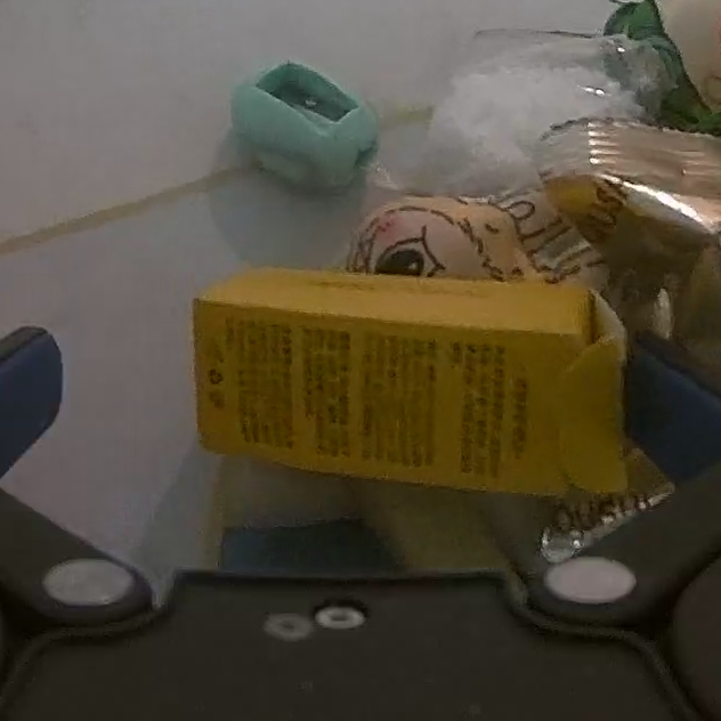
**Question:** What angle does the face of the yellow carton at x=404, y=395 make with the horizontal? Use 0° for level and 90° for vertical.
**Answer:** 45°

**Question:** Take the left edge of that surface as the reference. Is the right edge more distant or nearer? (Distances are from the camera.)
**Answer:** Nearer

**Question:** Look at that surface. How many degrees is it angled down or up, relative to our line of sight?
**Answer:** 19° down

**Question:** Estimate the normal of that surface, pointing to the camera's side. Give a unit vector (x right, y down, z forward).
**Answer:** x=-0.31, y=0.27, z=-0.91

